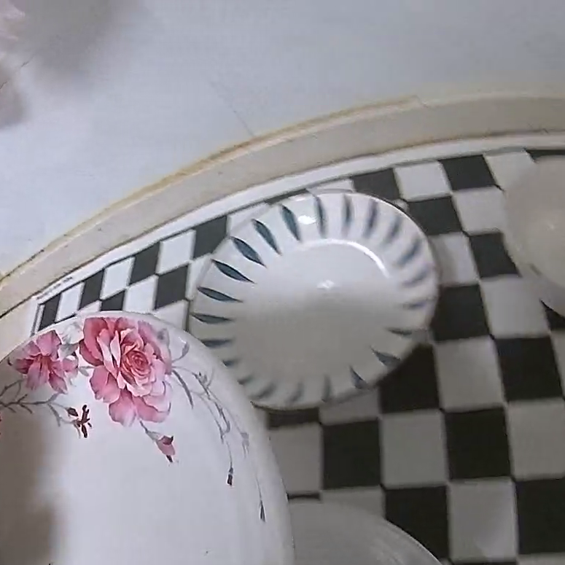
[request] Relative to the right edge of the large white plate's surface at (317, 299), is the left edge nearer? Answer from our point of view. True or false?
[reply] False
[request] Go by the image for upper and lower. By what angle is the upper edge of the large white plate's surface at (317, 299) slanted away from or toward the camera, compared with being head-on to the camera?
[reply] 31 deg away from the camera
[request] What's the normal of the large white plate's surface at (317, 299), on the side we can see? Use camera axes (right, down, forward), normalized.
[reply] (-0.42, -0.51, -0.75)
